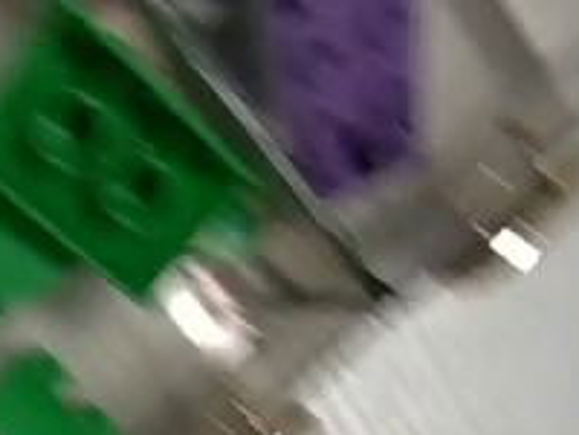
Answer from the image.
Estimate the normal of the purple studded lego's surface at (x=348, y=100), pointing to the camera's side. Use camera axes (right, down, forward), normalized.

[0.46, 0.54, -0.70]

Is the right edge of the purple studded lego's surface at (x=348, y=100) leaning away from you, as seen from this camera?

Yes

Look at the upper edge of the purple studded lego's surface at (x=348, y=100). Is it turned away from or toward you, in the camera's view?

Toward

